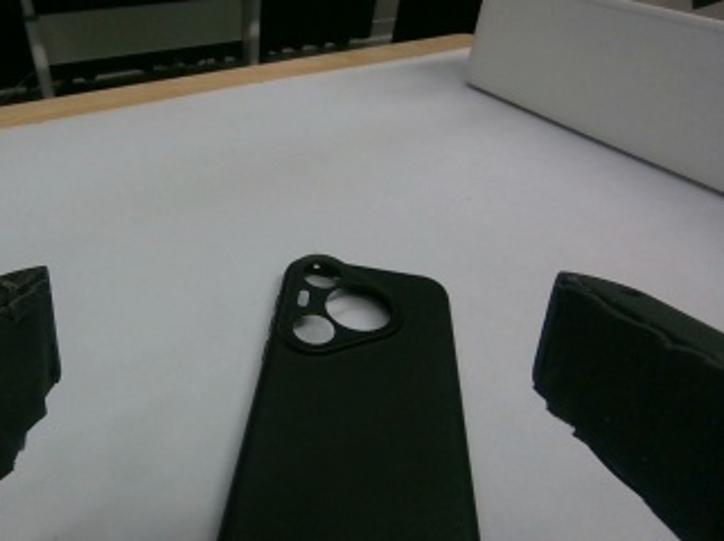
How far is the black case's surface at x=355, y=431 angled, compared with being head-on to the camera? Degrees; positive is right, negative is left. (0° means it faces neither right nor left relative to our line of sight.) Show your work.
Normal (right, down, forward): (0.18, -0.76, -0.63)
Result: 13

